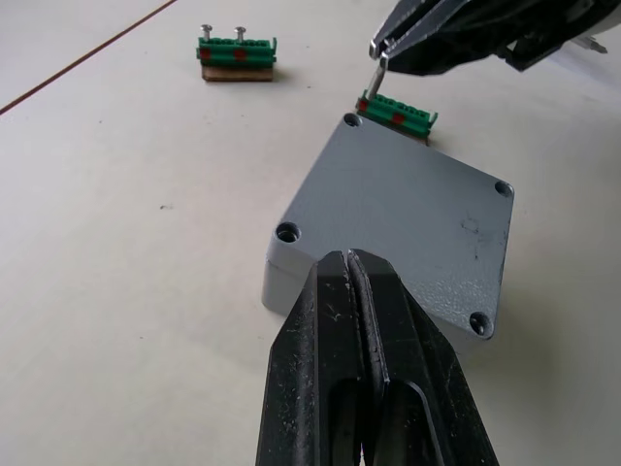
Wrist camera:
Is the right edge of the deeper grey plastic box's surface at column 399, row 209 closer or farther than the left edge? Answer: Farther.
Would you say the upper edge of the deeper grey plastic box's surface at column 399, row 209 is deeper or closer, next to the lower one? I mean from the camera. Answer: Deeper.
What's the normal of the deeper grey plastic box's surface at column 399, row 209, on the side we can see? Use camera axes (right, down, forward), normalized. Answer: (0.25, -0.51, -0.82)
